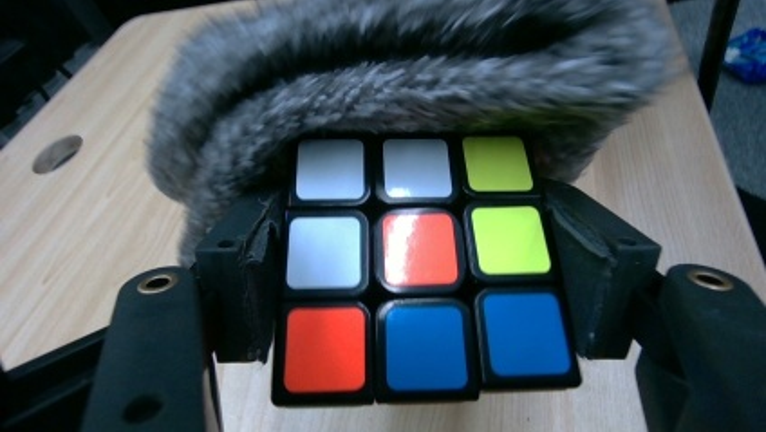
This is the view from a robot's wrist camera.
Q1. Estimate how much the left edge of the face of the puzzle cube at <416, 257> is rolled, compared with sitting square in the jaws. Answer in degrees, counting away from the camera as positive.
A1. -1

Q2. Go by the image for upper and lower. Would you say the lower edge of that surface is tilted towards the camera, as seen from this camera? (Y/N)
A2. Y

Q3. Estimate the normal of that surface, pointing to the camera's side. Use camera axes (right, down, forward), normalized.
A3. (0.02, -0.41, -0.91)

